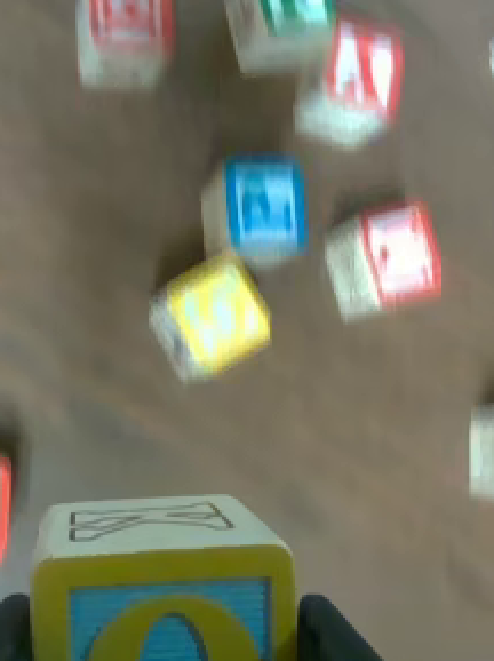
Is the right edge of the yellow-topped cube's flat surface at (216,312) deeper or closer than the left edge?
deeper
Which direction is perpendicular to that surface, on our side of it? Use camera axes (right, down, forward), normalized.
x=0.33, y=-0.10, z=-0.94
